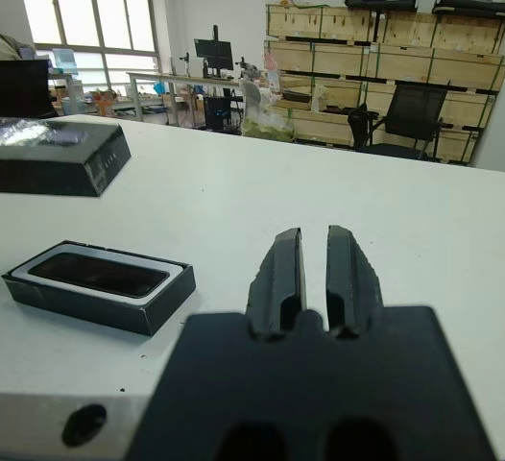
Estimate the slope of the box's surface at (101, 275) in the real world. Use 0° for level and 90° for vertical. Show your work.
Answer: Normal (right, down, forward): [-0.02, -0.90, -0.44]
Up: [-0.02, -0.89, -0.46]
Result: 1°
